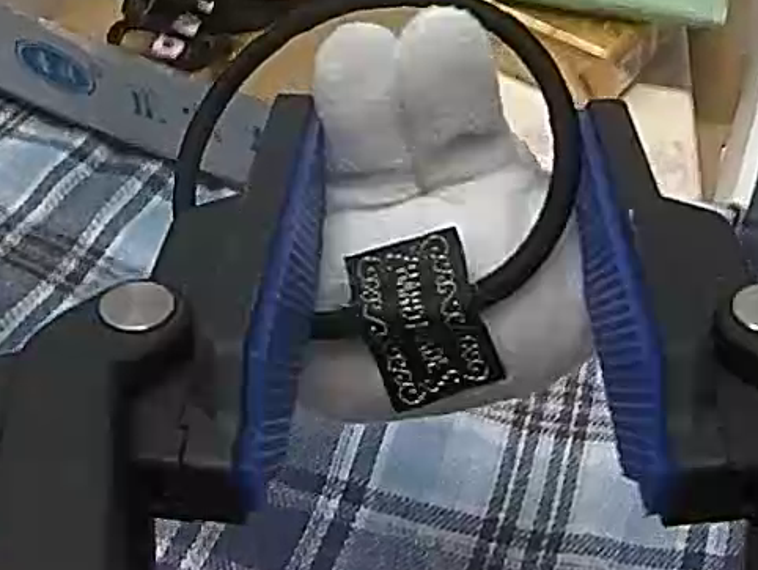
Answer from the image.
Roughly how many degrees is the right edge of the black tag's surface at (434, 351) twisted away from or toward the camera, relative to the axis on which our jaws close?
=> Away by 1°
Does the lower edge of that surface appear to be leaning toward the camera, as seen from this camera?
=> No
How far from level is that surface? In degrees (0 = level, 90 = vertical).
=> 74°
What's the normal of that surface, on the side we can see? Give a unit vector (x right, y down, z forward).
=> x=-0.03, y=0.56, z=-0.83
